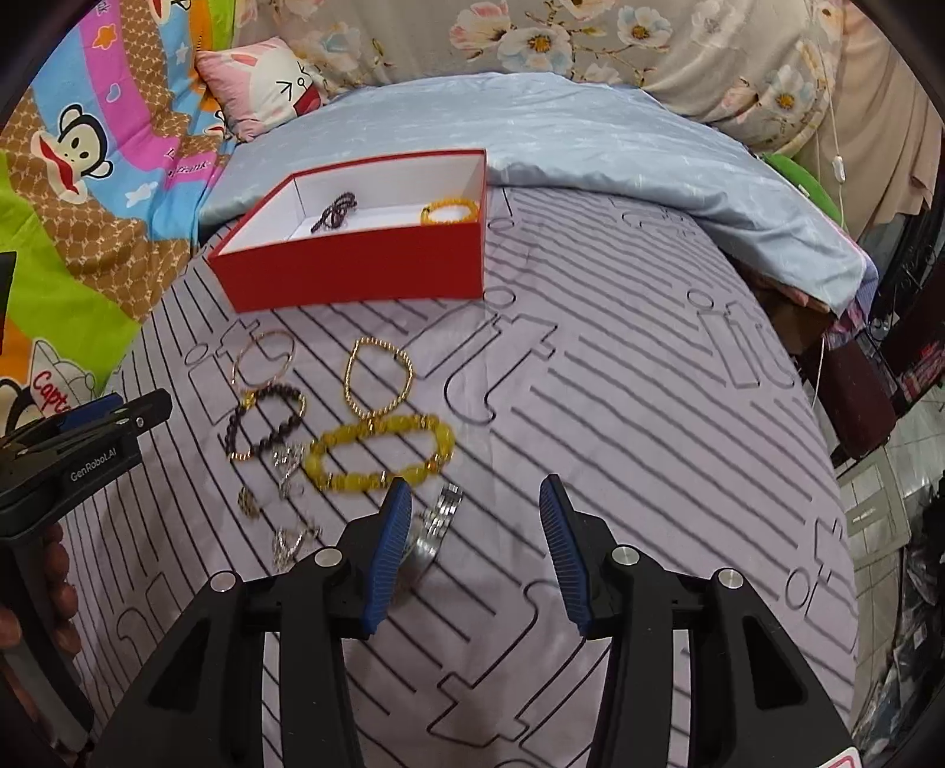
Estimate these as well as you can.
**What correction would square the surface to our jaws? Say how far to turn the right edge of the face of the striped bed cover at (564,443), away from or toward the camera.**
Turn it away from the camera by 2 degrees.

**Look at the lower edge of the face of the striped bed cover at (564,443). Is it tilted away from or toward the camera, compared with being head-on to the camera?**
Toward.

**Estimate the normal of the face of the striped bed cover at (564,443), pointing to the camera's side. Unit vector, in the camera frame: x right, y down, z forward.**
x=-0.04, y=-0.59, z=-0.81

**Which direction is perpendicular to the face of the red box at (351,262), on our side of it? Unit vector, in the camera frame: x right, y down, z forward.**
x=-0.05, y=0.81, z=-0.58

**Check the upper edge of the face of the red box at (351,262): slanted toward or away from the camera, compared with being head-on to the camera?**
Toward.

